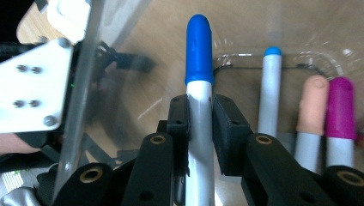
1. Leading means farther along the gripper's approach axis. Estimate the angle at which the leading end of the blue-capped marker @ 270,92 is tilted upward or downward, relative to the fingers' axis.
59 deg up
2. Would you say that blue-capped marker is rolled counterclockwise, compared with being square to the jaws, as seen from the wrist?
no
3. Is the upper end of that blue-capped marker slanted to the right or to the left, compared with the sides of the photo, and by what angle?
5 deg right
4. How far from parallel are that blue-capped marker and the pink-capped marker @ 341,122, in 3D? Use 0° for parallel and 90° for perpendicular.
9 deg
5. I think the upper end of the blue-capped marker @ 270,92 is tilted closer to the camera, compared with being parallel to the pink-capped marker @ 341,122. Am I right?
no
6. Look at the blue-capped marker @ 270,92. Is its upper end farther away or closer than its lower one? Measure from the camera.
farther away
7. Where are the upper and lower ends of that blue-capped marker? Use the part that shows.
274,46 and 266,135
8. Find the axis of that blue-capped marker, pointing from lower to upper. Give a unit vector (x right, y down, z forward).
(0.19, -0.96, 0.22)
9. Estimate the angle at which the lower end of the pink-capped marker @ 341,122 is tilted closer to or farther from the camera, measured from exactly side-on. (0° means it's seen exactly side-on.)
4 deg closer
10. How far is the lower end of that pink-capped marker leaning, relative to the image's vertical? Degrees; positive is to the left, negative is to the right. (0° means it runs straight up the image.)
1
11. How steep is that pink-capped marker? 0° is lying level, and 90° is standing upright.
0 deg
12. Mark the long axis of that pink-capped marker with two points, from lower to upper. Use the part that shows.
340,168 and 342,77
